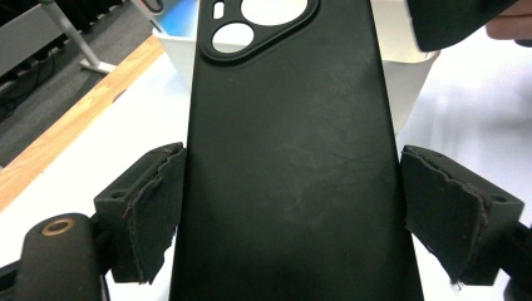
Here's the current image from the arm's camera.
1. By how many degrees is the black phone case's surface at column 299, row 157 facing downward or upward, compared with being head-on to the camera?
19 deg up
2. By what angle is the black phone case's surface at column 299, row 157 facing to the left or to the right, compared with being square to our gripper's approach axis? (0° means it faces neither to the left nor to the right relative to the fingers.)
4 deg left
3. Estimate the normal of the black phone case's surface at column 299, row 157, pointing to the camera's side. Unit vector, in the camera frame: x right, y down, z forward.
(-0.05, -0.34, -0.94)
